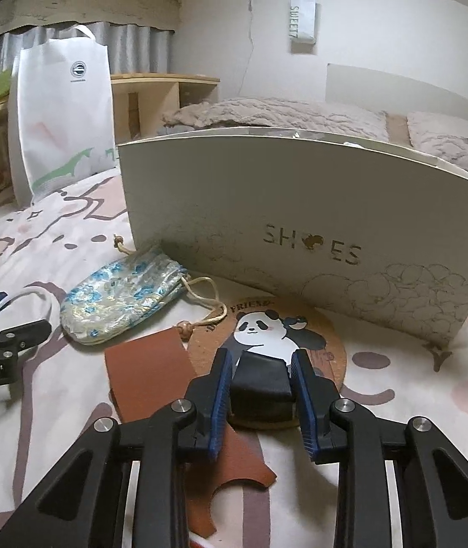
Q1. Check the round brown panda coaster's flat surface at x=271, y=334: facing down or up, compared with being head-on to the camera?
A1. up

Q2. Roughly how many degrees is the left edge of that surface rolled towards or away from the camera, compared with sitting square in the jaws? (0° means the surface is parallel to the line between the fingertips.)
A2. 0°

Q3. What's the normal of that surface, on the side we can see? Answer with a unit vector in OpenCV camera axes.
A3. (-0.05, -0.81, -0.58)

